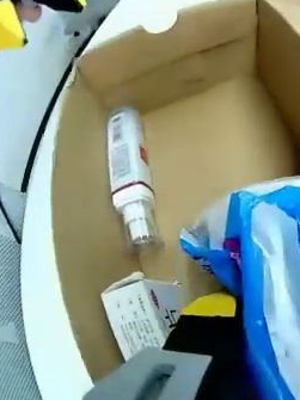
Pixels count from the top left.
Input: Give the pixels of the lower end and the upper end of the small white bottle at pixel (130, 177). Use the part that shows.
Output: (146, 245) and (121, 108)
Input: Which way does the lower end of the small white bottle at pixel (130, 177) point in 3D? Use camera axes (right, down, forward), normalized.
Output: (0.24, 0.91, -0.34)
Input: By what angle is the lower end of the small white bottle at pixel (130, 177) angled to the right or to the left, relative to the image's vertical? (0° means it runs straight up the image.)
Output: Right by 11 deg
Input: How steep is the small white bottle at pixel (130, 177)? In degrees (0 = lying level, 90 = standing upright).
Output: 7 deg
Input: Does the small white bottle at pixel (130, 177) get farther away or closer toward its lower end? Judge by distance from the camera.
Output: Closer
